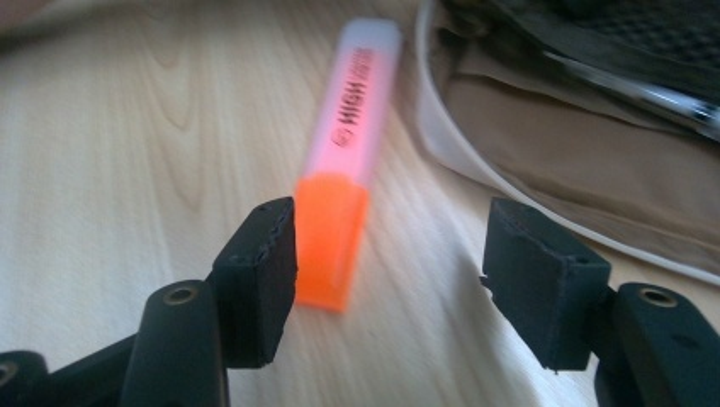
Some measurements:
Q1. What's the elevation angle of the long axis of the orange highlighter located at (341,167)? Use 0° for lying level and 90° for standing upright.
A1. 1 degree

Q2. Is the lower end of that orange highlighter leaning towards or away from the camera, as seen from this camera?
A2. towards

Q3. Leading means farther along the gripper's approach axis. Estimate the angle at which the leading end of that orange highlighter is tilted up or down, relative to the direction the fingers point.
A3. up by 47 degrees

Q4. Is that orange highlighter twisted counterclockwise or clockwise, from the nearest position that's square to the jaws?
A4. clockwise

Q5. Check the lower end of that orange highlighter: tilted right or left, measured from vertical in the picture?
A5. left

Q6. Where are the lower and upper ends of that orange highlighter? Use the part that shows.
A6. (311,307) and (374,17)

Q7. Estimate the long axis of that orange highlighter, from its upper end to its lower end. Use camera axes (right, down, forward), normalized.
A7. x=-0.16, y=0.90, z=-0.41

